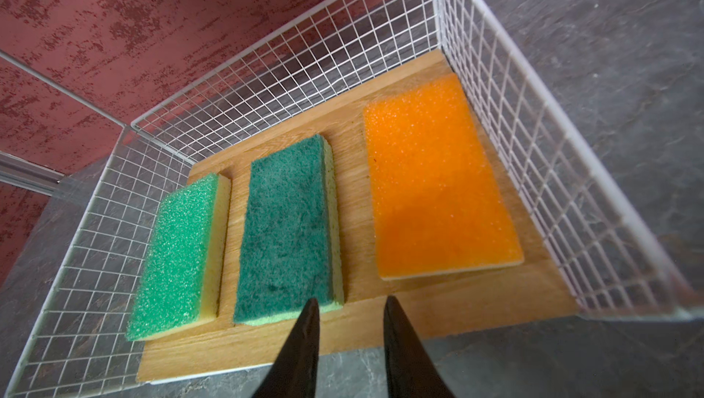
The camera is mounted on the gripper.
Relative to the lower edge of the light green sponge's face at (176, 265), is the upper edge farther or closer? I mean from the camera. Farther
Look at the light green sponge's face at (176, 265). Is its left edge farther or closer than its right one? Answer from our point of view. Farther
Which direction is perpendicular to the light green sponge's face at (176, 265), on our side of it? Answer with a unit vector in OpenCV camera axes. [-0.40, -0.37, -0.84]
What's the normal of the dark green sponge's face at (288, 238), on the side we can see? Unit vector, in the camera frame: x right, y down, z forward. [-0.41, -0.38, -0.83]
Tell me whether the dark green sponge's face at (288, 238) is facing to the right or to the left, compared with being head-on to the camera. To the left
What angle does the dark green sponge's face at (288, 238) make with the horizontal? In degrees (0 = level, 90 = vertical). 2°
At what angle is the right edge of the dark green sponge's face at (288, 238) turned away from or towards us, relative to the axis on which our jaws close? Towards us by 25°
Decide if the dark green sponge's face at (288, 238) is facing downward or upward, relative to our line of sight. Upward
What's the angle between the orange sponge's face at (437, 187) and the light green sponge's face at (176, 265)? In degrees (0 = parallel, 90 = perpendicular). 1°
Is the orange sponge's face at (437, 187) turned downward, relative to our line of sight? Nope
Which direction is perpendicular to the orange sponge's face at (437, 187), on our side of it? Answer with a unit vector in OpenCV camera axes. [-0.40, -0.35, -0.85]
